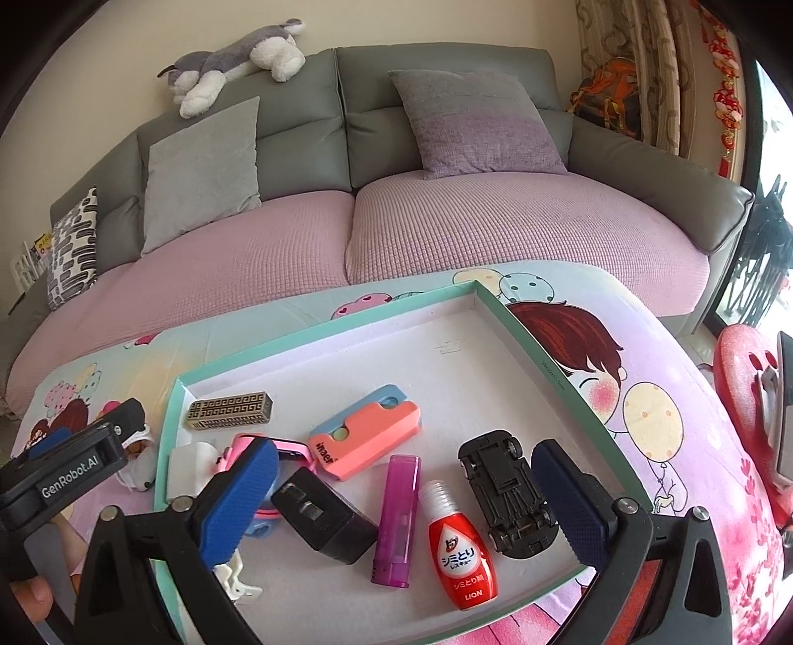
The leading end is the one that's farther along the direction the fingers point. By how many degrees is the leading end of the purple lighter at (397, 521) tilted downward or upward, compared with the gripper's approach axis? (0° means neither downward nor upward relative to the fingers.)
up by 31 degrees
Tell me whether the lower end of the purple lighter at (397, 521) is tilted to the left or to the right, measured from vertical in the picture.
left
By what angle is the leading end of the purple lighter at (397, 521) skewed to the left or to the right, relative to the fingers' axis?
right by 9 degrees
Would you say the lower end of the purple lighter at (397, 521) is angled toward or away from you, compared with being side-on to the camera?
toward
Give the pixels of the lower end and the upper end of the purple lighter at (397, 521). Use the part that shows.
(387, 586) and (407, 454)
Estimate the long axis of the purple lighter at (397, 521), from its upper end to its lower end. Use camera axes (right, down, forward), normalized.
(-0.15, 0.65, -0.75)
